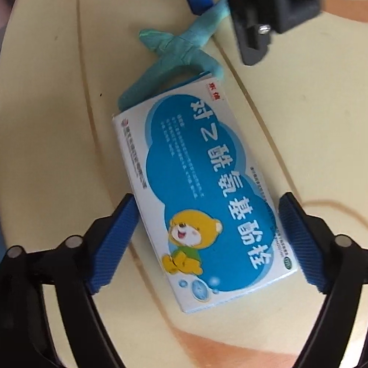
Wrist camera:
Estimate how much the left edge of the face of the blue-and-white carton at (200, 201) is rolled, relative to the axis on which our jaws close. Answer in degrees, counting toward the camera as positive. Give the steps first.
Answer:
Normal (right, down, forward): x=-0.14, y=-0.06, z=-0.99
Line between the fingertips: x=0.99, y=0.01, z=-0.10
Result: -2
